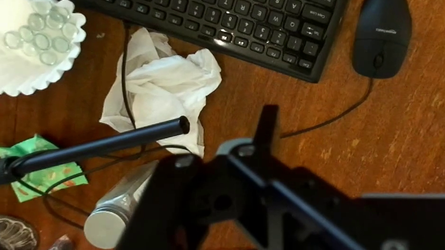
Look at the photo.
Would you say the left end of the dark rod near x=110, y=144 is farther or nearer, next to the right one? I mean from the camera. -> farther
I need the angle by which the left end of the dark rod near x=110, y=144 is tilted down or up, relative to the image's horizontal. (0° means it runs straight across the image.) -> 14° down
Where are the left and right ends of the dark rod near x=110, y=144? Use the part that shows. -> x=11, y=169 and x=189, y=123
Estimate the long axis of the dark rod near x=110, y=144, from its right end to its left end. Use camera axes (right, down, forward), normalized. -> [-0.90, 0.22, 0.38]
